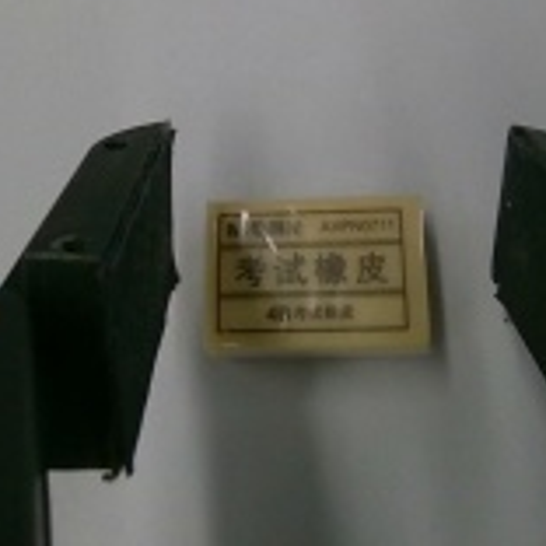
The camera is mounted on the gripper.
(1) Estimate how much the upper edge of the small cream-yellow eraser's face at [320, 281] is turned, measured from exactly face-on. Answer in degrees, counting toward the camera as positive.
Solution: -7
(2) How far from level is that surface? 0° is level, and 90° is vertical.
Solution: 1 degree
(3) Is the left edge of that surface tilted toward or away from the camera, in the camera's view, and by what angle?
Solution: away from the camera by 2 degrees
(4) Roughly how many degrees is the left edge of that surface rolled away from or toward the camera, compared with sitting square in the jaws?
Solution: away from the camera by 7 degrees
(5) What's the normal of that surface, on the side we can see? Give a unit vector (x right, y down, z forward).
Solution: [-0.09, -0.13, -0.99]
